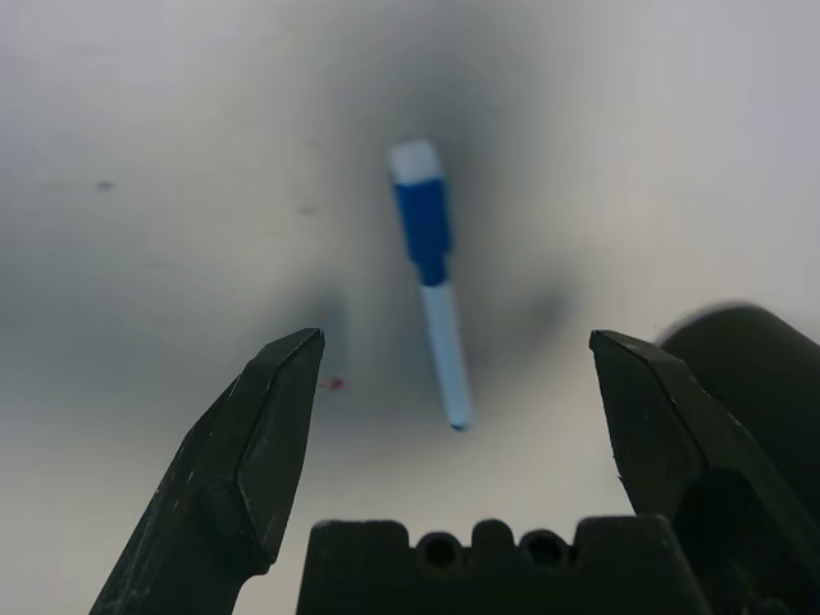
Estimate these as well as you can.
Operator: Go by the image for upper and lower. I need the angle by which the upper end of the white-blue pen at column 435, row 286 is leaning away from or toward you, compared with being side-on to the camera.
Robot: Toward by 44 degrees
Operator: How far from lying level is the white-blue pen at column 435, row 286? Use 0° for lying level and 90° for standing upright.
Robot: 2 degrees
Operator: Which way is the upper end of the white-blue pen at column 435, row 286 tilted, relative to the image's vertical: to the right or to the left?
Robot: Left
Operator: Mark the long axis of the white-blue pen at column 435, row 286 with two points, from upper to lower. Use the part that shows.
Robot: column 411, row 141 and column 459, row 429
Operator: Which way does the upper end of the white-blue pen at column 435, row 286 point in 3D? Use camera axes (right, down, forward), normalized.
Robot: [-0.16, -0.73, -0.66]
